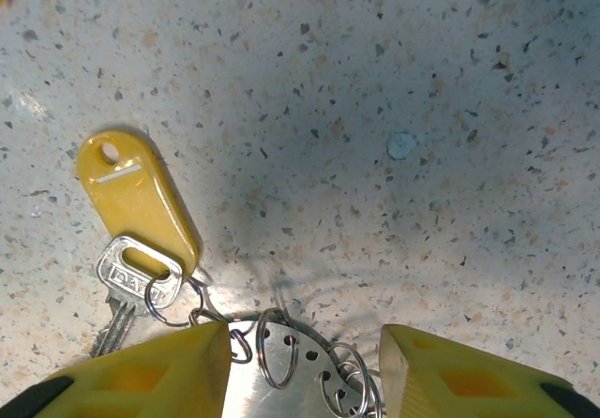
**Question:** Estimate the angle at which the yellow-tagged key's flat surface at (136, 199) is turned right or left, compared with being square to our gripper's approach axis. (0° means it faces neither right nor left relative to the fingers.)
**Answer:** right by 3 degrees

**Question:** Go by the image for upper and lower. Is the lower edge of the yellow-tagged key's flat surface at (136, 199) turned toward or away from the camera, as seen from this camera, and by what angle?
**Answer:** away from the camera by 19 degrees

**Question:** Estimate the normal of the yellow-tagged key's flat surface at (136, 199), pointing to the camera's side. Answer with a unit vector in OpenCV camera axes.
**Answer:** [0.04, 0.33, -0.94]

